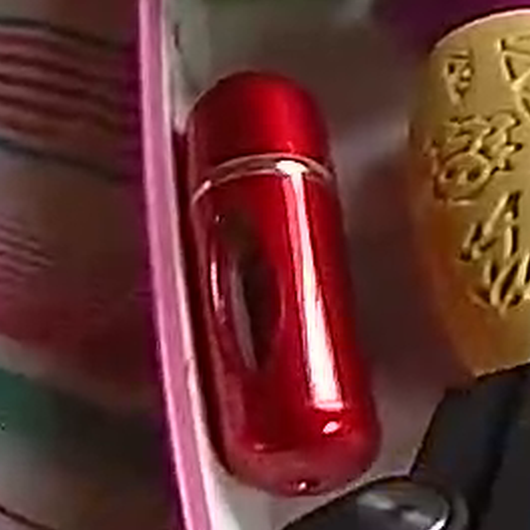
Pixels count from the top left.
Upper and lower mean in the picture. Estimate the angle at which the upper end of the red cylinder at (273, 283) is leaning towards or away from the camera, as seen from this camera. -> 29 deg away from the camera.
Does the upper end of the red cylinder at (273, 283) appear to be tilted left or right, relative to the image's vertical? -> Left.
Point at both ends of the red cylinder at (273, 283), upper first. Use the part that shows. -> (244, 70) and (312, 493)
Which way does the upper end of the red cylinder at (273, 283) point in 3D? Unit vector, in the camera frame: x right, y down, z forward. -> [-0.12, -0.87, 0.48]
